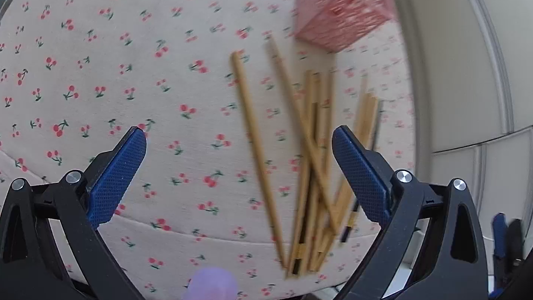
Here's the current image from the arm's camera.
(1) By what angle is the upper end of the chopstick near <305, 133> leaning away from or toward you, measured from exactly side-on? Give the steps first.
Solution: Ends: upper <269, 37>; lower <335, 230>
Axis, lower to upper (right, down, forward): (-0.32, -0.94, -0.10)
Result: toward by 6 degrees
